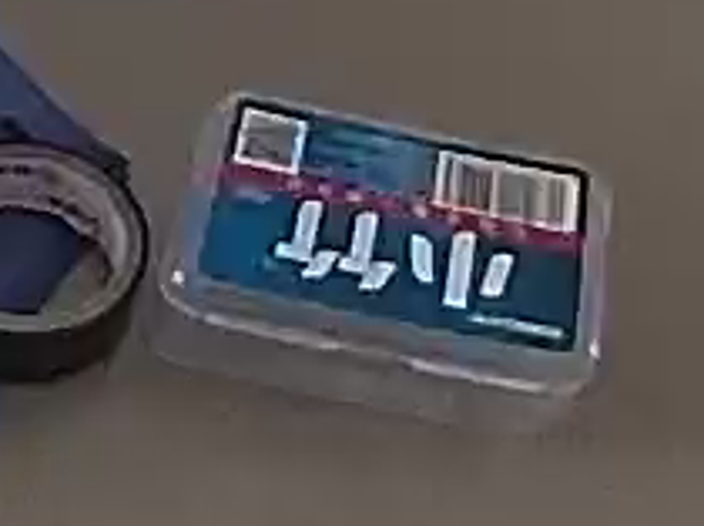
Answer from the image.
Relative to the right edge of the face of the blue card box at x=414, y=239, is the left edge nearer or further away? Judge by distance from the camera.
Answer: nearer
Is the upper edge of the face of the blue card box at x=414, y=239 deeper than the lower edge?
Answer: yes
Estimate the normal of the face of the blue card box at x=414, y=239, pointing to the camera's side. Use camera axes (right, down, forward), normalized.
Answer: x=0.23, y=-0.57, z=-0.79
